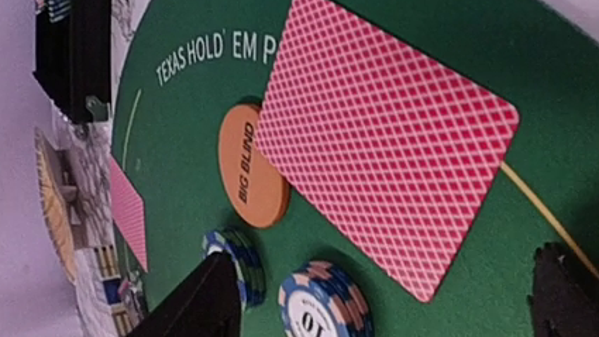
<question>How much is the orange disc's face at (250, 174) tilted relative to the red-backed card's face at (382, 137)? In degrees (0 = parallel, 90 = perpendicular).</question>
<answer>2°</answer>
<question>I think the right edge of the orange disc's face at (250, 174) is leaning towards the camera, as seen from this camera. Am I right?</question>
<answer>yes</answer>
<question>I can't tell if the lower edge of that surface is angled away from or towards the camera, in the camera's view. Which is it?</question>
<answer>away</answer>
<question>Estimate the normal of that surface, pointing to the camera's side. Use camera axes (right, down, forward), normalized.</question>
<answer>x=-0.80, y=0.18, z=-0.58</answer>
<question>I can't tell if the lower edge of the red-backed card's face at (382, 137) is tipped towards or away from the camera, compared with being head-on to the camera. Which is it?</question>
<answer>away</answer>
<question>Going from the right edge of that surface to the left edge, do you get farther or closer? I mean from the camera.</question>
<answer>farther</answer>
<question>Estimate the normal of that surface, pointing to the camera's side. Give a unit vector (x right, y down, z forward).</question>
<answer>x=-0.78, y=0.16, z=-0.60</answer>
